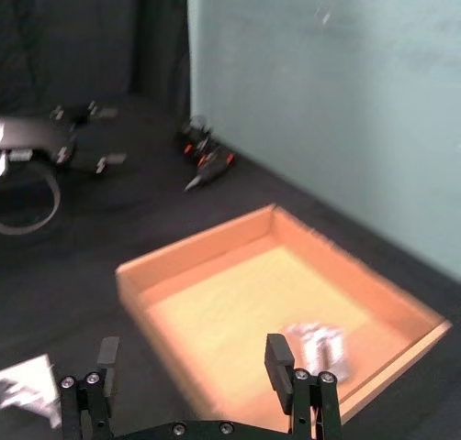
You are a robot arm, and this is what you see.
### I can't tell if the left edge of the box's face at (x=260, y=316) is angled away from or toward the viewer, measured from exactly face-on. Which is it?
toward the viewer

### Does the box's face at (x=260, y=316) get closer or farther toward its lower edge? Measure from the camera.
closer

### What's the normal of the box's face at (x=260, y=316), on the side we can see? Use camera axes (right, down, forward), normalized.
(0.13, -0.80, -0.59)

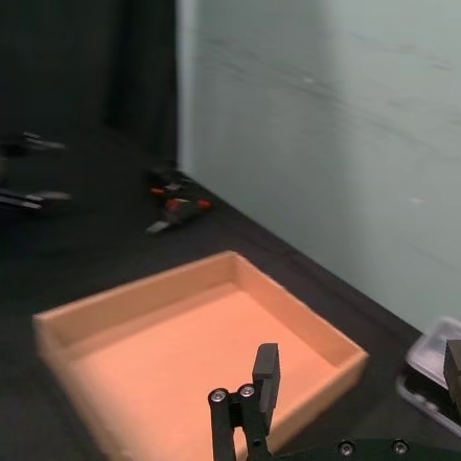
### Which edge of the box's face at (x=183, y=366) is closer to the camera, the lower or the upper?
the lower edge

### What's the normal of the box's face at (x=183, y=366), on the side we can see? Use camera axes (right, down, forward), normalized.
(0.12, -0.86, -0.50)

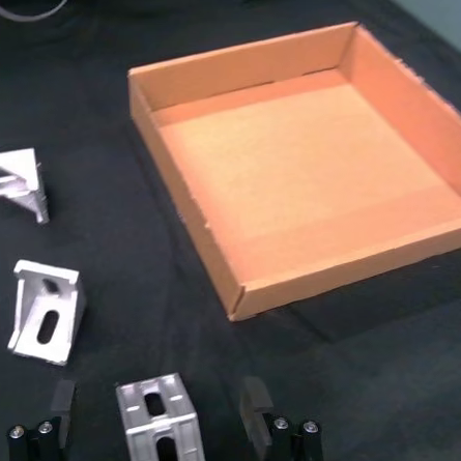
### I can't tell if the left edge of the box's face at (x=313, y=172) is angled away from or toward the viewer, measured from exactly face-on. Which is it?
toward the viewer

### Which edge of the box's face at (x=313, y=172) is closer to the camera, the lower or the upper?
the lower edge

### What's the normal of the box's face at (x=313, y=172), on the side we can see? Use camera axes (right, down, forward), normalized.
(0.19, -0.56, -0.80)

